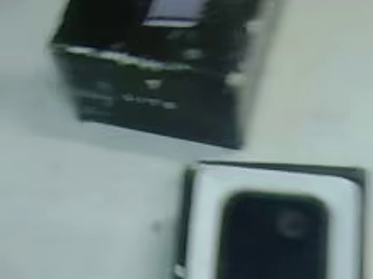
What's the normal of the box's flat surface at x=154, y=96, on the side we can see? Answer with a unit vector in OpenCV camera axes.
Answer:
(-0.29, 0.70, -0.66)
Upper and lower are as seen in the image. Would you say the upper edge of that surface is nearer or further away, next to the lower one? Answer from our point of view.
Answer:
Nearer.
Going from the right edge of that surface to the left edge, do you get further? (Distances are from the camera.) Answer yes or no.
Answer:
Yes.
